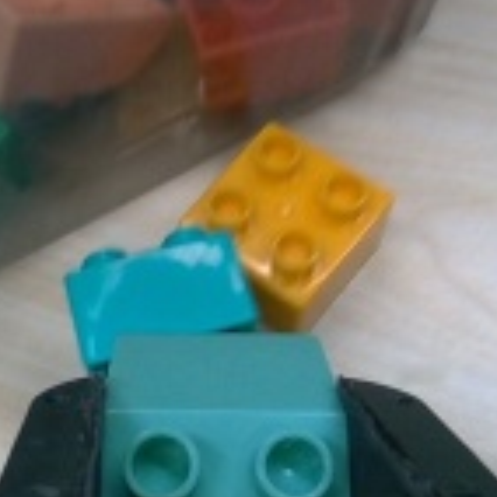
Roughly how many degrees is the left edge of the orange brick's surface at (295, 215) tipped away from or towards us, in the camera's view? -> 3° towards
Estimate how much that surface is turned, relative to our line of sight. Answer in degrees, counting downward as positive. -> -34
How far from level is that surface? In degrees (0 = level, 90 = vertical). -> 2°
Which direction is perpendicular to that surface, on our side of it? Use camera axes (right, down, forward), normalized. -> (-0.01, -0.52, -0.86)
